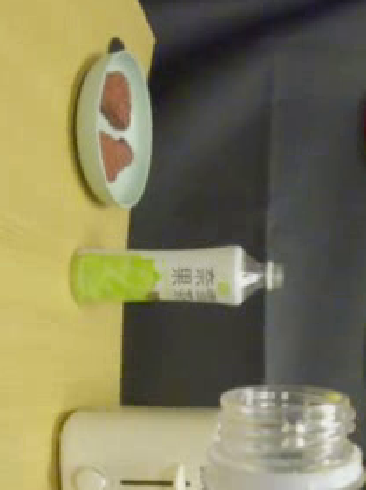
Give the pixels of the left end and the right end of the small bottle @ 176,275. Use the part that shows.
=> 72,277 and 281,276
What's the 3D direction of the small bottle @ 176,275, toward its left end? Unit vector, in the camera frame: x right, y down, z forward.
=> x=-0.99, y=-0.01, z=0.12
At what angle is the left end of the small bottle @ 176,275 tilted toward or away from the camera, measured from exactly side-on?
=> Away by 8 degrees.
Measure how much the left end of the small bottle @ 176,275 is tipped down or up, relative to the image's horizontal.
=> 0 degrees.
